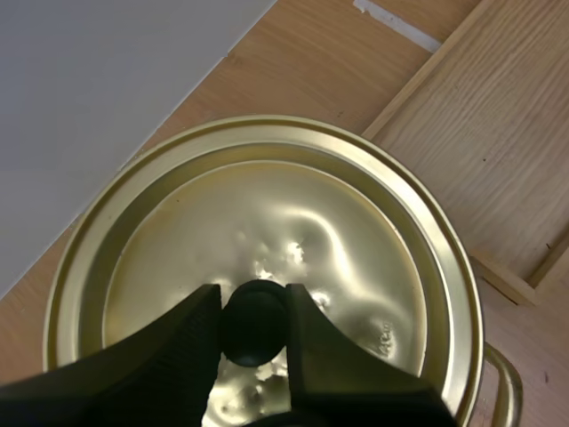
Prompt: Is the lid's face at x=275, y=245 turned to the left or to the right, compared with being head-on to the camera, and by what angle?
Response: To the left by 6 deg.

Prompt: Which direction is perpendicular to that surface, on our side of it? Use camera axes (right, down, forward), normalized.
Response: (-0.07, -0.07, -1.00)

